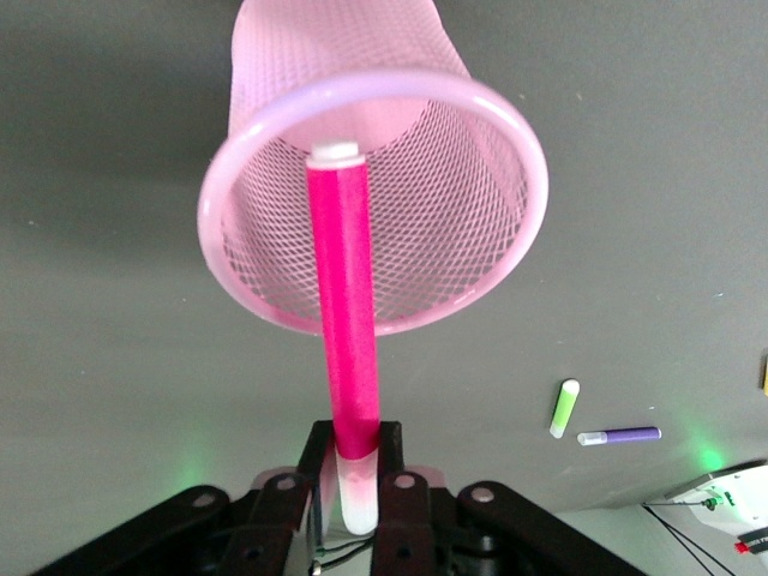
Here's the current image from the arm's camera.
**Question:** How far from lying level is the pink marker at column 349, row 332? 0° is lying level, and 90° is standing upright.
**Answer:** 24°

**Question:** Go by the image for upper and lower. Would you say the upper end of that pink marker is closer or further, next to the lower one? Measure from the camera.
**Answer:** Closer

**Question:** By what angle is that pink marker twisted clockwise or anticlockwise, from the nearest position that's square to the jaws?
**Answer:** 0°

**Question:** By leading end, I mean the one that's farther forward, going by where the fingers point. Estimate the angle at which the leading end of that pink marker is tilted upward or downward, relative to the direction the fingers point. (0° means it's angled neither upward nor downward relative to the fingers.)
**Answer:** 68° down

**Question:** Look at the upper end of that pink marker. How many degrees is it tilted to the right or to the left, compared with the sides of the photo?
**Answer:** 3° left

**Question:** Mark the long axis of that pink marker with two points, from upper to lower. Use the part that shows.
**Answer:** column 338, row 141 and column 362, row 533

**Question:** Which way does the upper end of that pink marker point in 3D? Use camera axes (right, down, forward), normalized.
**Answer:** (-0.02, -0.89, -0.45)

